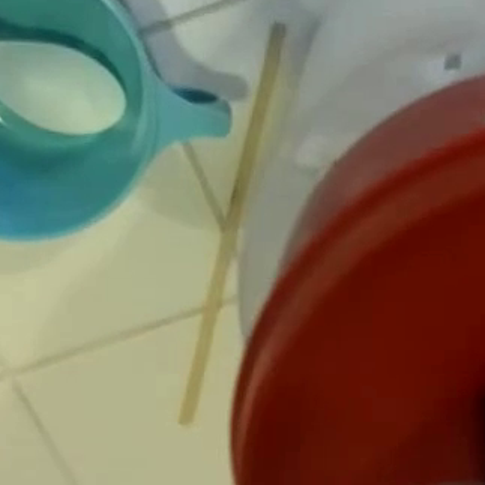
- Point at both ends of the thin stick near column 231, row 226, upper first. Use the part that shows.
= column 280, row 24 and column 184, row 424
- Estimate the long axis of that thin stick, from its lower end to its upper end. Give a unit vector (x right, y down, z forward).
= x=0.22, y=-0.89, z=-0.39
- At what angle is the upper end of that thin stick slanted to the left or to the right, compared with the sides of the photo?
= 14 deg right
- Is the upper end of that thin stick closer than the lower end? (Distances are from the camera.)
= Yes
